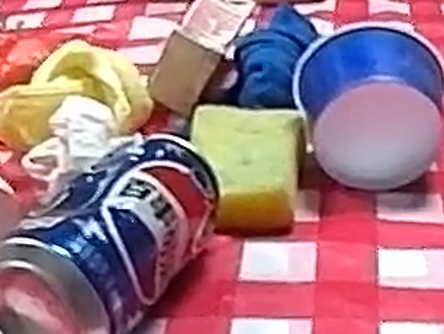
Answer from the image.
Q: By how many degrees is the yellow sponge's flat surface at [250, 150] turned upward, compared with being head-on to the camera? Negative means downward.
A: 61
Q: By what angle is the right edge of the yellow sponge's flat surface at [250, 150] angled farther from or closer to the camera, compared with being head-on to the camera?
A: Closer by 4°
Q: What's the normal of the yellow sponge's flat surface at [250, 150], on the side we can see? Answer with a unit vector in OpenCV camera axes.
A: x=-0.05, y=-0.87, z=-0.49
